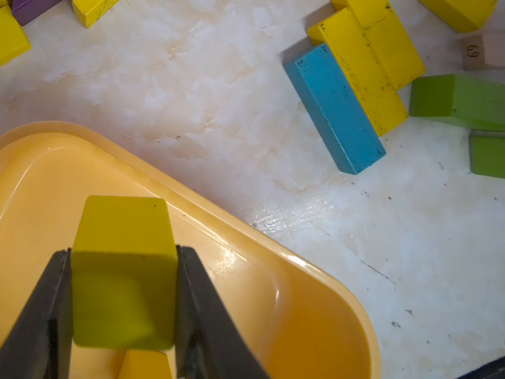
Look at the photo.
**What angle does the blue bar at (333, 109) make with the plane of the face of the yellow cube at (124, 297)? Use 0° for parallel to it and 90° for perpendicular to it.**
4°

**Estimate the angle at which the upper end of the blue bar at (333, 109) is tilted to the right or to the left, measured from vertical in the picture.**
29° left

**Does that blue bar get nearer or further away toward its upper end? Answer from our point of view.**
nearer

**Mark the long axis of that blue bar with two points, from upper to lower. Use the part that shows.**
(302, 53) and (368, 170)

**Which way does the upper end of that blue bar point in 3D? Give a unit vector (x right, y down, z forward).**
x=-0.42, y=-0.82, z=-0.39

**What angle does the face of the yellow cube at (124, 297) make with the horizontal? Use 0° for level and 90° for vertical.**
10°

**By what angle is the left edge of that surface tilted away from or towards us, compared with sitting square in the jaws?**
3° away

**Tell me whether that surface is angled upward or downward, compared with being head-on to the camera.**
down

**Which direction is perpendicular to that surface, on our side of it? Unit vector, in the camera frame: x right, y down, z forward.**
x=0.34, y=0.32, z=-0.88

